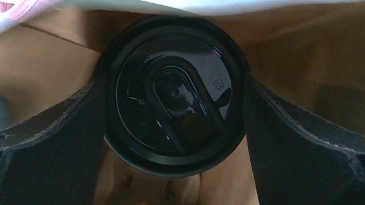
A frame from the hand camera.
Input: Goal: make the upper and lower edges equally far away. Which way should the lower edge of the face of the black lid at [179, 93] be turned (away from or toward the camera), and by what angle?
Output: turn it 6 degrees toward the camera
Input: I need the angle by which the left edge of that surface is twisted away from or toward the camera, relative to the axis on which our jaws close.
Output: 5 degrees toward
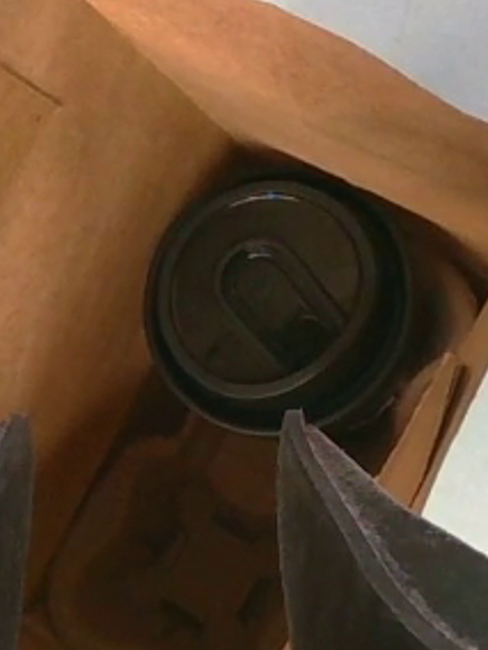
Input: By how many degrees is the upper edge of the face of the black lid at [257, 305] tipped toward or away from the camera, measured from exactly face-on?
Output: 5 degrees toward
